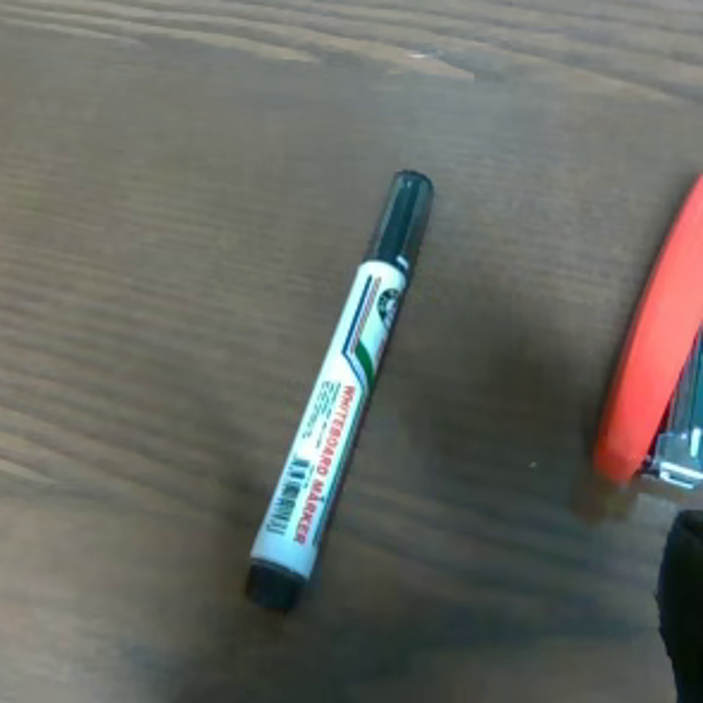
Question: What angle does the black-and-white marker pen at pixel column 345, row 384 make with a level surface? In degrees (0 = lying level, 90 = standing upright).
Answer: 1 deg

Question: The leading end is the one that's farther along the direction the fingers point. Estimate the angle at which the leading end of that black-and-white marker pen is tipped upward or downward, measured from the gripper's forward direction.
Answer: Up by 32 deg

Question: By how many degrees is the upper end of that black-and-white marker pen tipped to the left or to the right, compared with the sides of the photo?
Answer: Right by 20 deg

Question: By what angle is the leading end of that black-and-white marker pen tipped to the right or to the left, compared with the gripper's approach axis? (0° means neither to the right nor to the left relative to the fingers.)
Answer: Right by 23 deg

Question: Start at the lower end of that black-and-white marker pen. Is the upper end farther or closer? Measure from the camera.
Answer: Farther

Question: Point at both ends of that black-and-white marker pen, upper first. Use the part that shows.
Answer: column 419, row 174 and column 266, row 605

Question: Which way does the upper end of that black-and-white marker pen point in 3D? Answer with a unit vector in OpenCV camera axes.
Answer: x=0.31, y=-0.84, z=0.44

